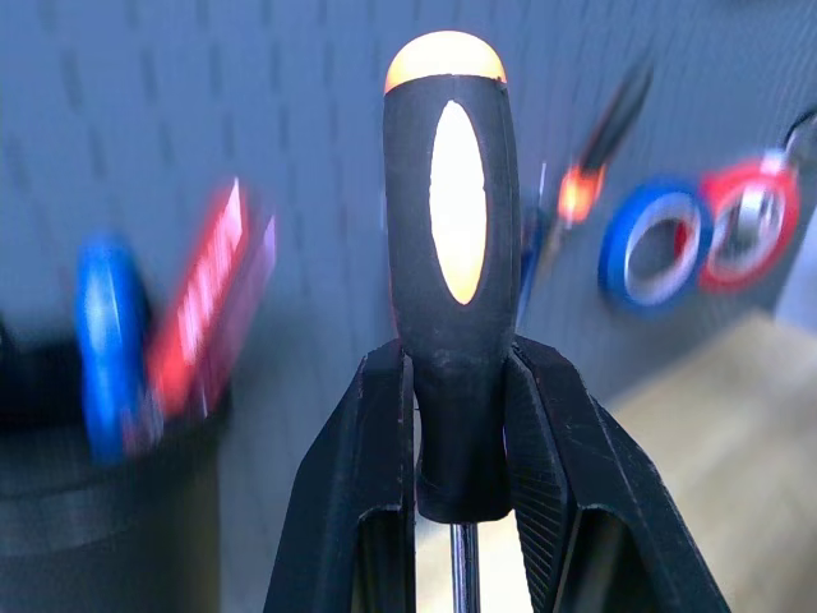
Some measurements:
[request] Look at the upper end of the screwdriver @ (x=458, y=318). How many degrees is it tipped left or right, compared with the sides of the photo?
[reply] 1° left
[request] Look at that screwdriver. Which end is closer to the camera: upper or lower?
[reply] The upper end
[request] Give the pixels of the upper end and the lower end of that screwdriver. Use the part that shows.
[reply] (x=451, y=31) and (x=463, y=612)
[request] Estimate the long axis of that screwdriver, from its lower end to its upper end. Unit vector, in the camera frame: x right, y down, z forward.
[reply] (-0.03, -0.99, -0.11)
